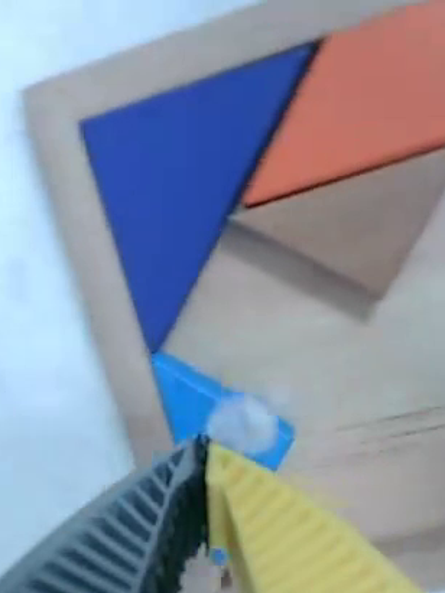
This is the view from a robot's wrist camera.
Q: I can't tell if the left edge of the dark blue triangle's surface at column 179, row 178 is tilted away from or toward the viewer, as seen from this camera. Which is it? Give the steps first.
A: Normal (right, down, forward): (-0.17, 0.07, -0.98)
Result: away from the viewer
